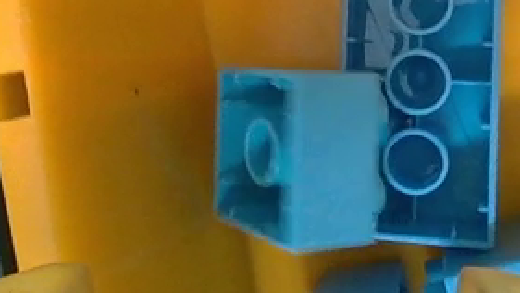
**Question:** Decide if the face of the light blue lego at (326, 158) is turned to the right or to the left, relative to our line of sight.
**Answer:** Right

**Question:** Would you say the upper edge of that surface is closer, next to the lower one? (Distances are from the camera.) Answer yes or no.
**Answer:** Yes

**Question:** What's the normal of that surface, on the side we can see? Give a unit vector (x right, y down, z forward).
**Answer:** (0.45, 0.14, -0.88)

